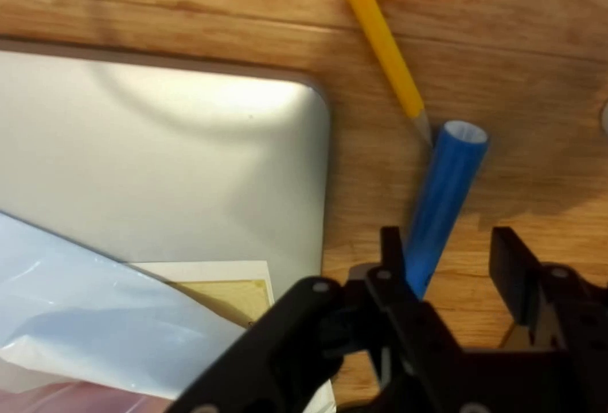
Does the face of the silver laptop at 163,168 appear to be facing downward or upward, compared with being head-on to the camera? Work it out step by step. Normal (right, down, forward): x=-0.08, y=0.57, z=-0.82
Result: downward
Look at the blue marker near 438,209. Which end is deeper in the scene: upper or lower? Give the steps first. Ends: upper 470,123; lower 407,293
Axis, lower to upper (right, down, forward): x=0.10, y=-0.79, z=-0.61
Result: the lower end
